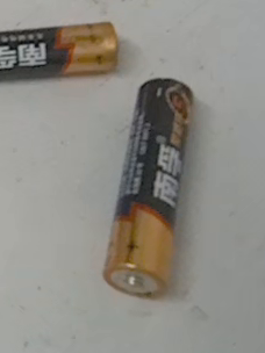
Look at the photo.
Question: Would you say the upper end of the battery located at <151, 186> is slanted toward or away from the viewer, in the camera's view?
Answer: Away from the viewer

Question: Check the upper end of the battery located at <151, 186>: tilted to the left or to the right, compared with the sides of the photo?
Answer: To the right

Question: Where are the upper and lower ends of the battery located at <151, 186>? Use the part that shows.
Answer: <166, 78> and <135, 295>

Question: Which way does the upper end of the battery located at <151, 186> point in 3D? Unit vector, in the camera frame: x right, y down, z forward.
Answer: [0.15, -0.83, 0.54]

